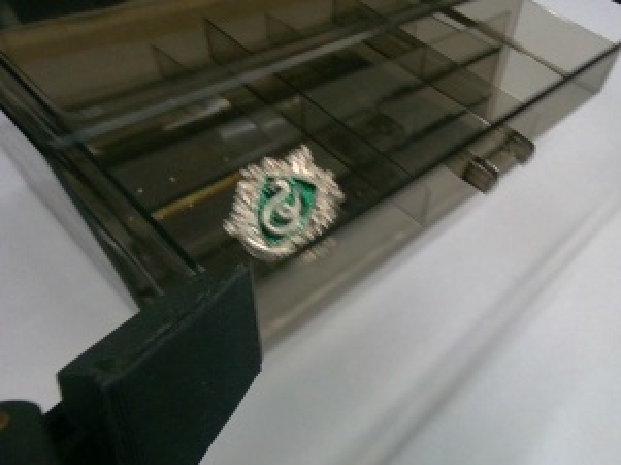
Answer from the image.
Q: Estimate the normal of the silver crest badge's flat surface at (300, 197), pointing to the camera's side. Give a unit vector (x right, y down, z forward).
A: (-0.18, -0.29, -0.94)
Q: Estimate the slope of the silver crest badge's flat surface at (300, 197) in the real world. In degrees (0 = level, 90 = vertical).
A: 24 deg.
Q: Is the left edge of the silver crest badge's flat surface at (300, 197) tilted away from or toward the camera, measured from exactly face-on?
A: Away.
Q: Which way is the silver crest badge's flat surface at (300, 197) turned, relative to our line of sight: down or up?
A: Up.
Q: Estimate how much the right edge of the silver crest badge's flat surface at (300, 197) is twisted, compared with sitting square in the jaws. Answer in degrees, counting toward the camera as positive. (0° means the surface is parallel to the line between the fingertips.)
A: -5
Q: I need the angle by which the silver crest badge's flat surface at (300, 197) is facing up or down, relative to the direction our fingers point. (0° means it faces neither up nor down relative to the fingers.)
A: Up by 33 deg.
